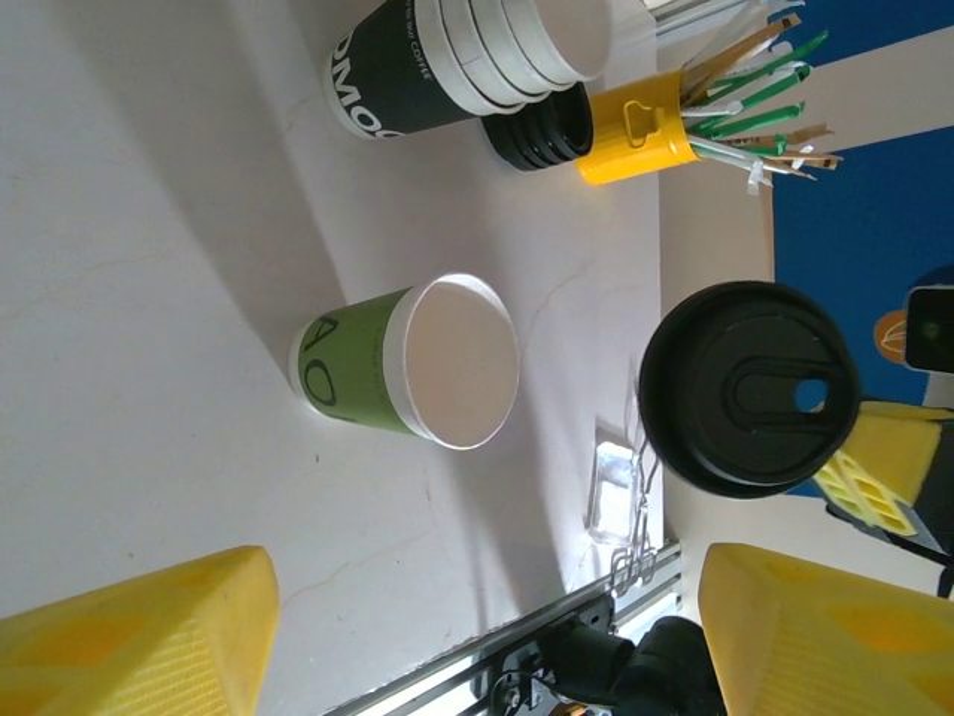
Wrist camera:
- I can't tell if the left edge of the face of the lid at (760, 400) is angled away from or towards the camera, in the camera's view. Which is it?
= towards the camera
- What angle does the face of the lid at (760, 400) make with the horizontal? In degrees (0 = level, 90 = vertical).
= 44°
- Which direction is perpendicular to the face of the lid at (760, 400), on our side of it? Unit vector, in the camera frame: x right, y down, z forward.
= [0.11, -0.05, -0.99]
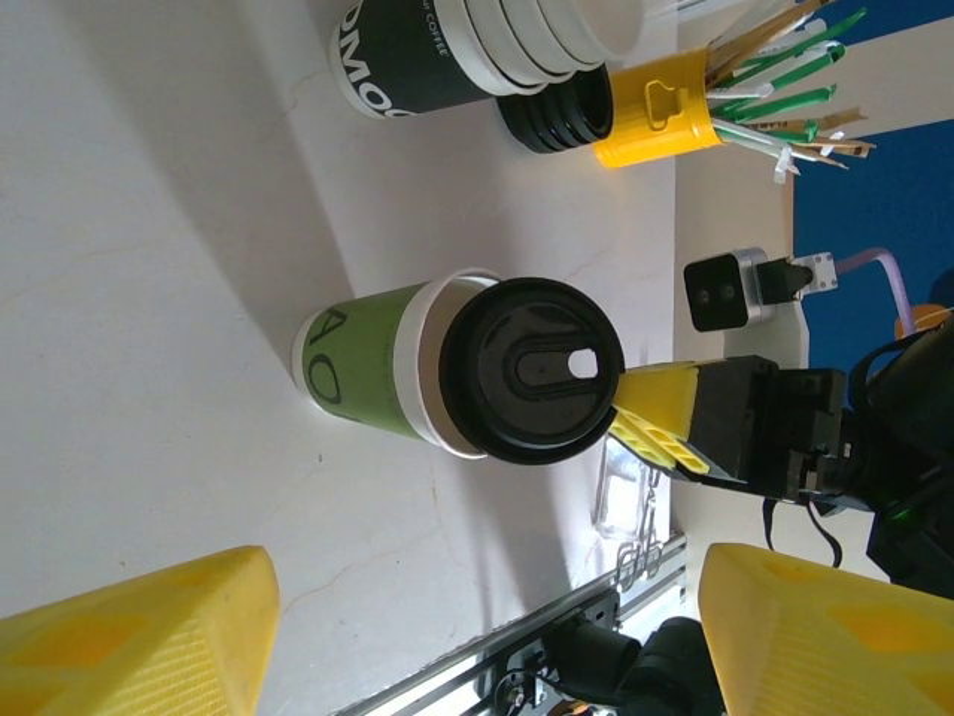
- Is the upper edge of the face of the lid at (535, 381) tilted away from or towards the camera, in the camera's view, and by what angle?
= away from the camera by 6°
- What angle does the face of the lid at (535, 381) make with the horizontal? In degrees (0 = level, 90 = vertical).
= 34°
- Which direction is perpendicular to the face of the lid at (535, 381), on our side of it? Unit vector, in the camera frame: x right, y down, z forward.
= [0.29, -0.14, -0.95]
